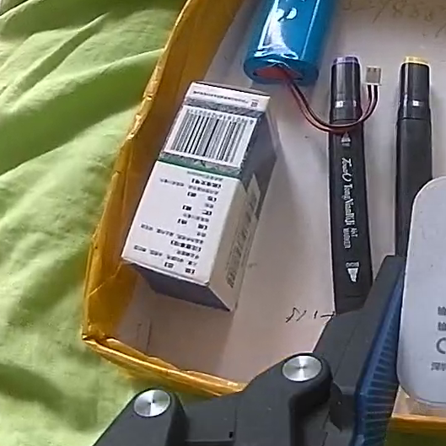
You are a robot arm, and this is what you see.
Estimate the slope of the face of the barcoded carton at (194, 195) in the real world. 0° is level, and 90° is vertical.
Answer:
1°
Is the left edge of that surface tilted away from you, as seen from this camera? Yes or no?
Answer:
yes
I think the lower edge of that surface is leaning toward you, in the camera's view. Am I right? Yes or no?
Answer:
yes
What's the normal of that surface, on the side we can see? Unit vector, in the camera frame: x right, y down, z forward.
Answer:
x=-0.24, y=-0.38, z=-0.89
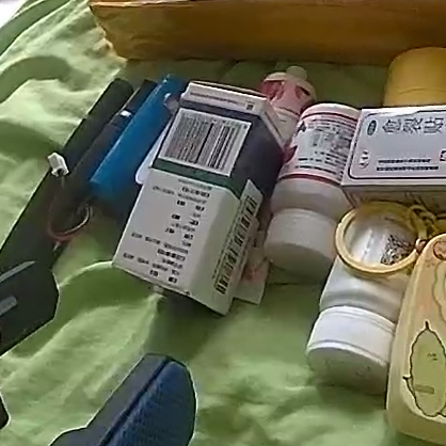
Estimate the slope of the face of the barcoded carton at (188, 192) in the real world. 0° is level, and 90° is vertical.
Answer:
14°
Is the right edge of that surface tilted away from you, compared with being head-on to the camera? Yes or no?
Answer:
no
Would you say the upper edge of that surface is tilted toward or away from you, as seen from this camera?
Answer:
away from me
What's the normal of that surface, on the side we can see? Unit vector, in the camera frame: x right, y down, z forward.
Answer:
x=-0.38, y=-0.34, z=-0.86
